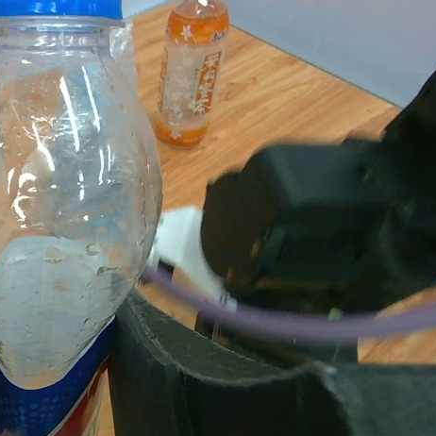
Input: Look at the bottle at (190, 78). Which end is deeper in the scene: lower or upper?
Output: Lower
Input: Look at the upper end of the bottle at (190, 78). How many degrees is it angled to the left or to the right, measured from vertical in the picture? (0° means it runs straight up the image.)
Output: 8° right
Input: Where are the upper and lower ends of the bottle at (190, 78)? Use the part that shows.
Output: (200, 0) and (180, 147)
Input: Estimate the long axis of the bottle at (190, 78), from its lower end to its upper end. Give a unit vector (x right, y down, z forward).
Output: x=0.16, y=-0.65, z=-0.75
